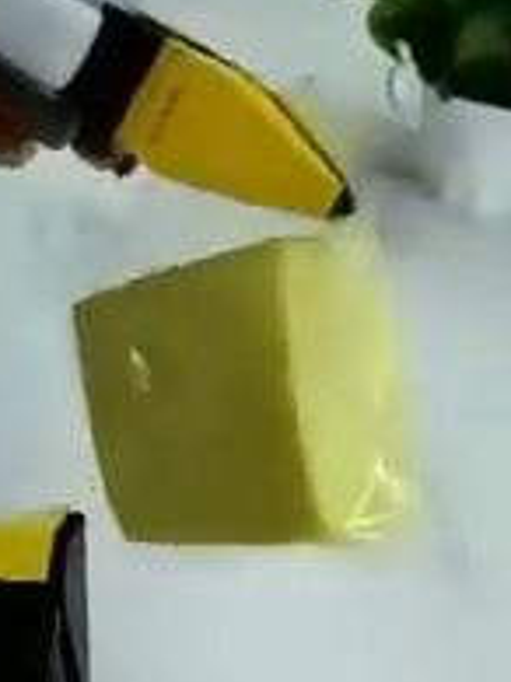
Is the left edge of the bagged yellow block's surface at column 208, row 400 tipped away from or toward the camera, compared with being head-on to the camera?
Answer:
Away
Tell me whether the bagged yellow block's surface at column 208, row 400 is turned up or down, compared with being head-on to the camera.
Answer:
Down
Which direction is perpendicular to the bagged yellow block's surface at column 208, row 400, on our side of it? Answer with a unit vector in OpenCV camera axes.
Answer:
x=-0.66, y=0.12, z=-0.74
